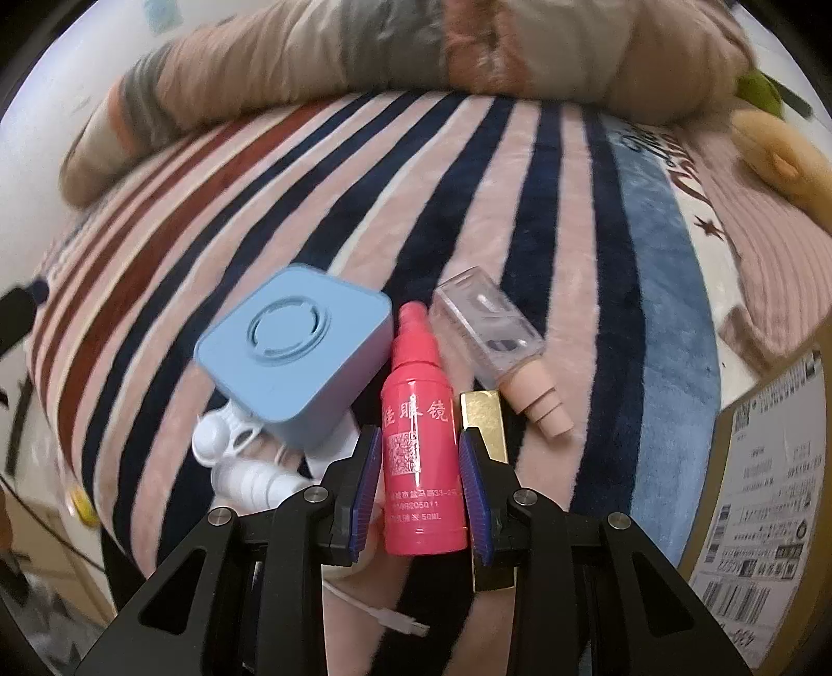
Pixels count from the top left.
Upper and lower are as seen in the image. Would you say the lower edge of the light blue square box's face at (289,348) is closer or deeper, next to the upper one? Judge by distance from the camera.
Closer.
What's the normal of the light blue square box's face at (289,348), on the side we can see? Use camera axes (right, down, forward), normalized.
[-0.05, -0.61, -0.79]
